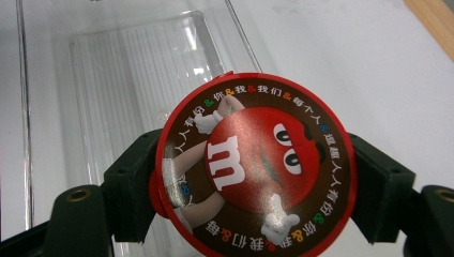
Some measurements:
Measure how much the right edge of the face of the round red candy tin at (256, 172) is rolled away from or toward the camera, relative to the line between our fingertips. 1 deg away.
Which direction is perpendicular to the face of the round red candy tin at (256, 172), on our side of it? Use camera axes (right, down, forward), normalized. (0.03, -0.26, -0.96)
